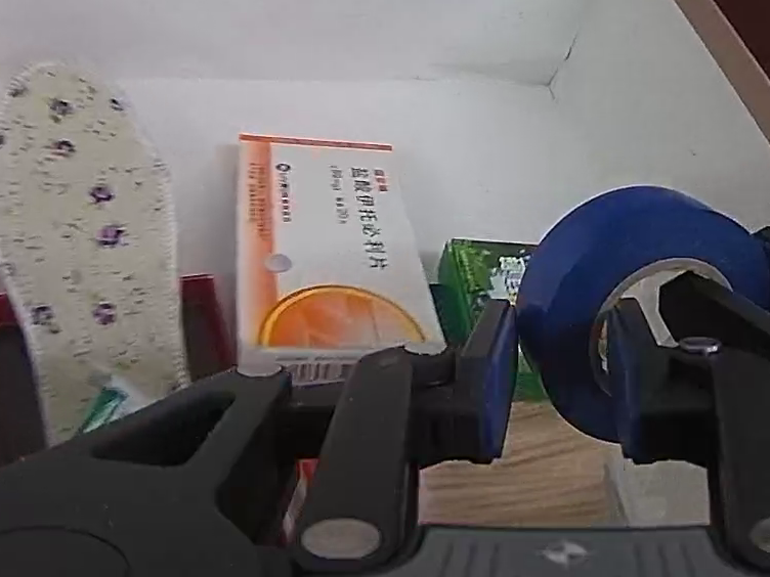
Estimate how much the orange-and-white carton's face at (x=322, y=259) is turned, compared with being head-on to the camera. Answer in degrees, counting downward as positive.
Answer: -47
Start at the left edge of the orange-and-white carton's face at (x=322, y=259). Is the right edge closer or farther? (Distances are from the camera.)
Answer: Farther.
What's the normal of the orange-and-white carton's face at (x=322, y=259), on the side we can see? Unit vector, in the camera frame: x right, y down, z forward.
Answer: (0.15, -0.70, -0.70)
